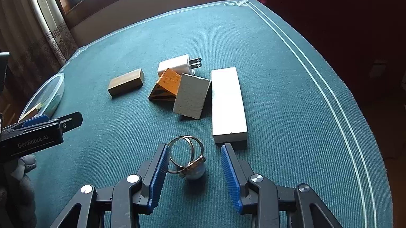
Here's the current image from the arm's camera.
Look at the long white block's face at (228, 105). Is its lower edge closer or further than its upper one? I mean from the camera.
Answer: Closer
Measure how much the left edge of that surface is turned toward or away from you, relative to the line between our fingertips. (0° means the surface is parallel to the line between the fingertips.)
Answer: Away from me by 15°
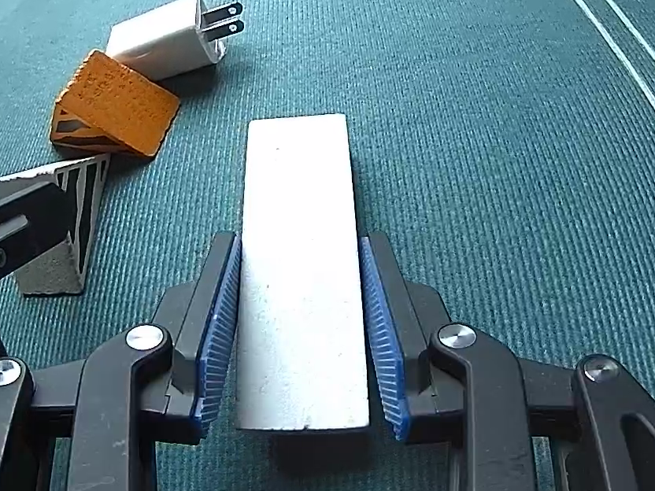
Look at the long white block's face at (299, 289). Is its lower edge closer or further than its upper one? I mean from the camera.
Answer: Closer
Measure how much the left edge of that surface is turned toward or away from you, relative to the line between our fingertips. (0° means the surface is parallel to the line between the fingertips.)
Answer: Away from me by 7°
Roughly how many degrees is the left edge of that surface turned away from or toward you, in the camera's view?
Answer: Away from me by 8°
